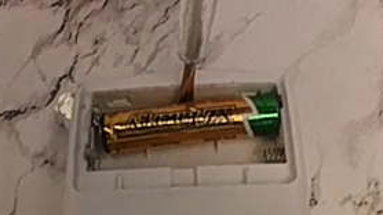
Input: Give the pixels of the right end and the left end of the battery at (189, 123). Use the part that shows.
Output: (282, 113) and (96, 138)
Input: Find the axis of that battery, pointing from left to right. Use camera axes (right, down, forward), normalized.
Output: (0.99, -0.13, 0.04)
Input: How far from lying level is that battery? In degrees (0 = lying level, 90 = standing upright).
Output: 6°
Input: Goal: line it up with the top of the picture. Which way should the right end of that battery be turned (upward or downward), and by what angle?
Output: Turn it downward by 8°
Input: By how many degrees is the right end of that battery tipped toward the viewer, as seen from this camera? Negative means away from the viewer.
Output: -2
